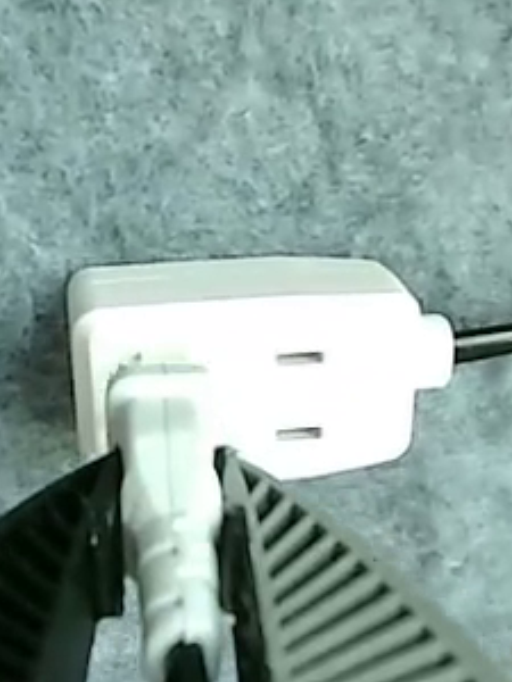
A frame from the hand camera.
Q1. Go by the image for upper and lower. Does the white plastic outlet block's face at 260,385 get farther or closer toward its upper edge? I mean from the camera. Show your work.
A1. Normal (right, down, forward): [0.21, 0.40, -0.89]
Result: Closer.

